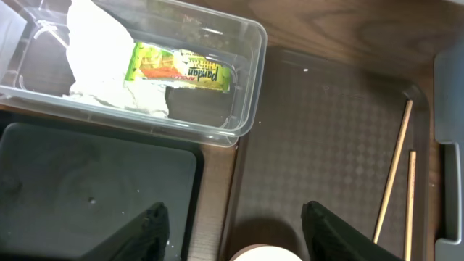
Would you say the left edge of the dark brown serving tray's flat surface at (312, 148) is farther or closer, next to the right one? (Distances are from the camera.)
Closer.
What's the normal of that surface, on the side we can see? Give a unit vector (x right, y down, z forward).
(0.13, -0.17, -0.98)
